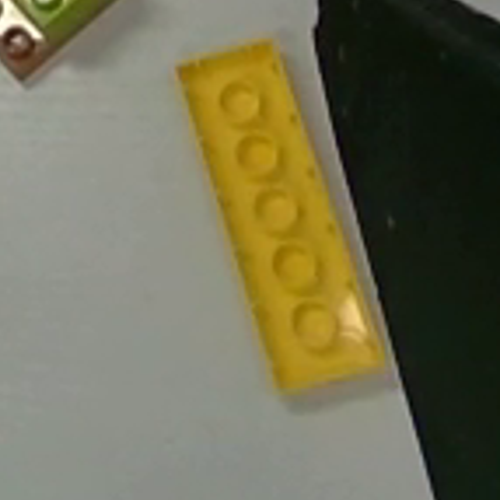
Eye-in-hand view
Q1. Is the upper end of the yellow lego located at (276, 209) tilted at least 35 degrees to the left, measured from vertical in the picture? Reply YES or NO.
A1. NO

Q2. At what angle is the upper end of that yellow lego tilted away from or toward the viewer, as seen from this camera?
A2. away by 7 degrees

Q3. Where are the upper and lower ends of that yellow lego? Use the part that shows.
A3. (221, 51) and (336, 380)

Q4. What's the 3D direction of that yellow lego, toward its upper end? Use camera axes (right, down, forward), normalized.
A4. [-0.30, -0.95, 0.11]

